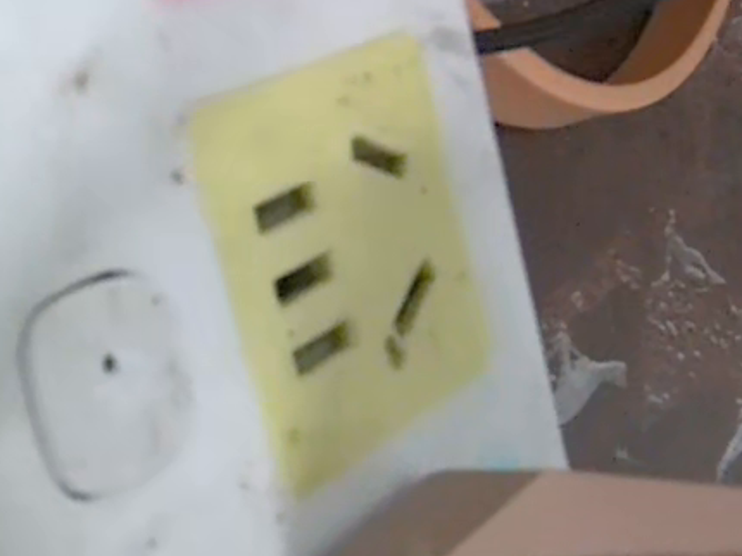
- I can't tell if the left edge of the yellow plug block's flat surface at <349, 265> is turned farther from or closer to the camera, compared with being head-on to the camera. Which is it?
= closer
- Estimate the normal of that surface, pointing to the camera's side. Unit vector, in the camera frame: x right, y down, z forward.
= x=0.77, y=-0.06, z=-0.63
